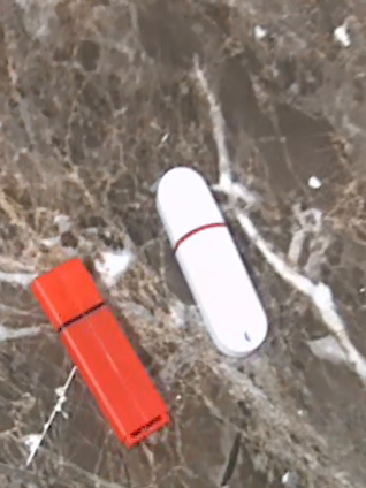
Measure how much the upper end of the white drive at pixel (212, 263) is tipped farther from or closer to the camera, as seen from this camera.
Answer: farther by 17°
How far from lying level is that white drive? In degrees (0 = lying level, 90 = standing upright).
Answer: 1°
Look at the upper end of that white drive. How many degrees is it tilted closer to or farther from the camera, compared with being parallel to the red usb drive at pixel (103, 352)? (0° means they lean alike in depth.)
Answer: farther by 4°
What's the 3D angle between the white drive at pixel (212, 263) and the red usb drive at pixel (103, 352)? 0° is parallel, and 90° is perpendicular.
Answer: 9°
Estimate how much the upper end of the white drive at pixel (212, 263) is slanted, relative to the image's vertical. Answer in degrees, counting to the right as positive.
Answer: -23
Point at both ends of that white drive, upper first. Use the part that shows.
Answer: (172, 169) and (250, 353)
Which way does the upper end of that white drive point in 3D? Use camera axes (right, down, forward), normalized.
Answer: [-0.40, -0.86, 0.32]
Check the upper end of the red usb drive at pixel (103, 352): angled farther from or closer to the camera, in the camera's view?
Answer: farther
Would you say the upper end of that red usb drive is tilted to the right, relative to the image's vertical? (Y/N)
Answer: N
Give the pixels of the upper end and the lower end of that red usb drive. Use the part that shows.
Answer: (53, 267) and (152, 435)
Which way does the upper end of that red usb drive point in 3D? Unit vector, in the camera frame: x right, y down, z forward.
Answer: [-0.53, -0.80, 0.26]
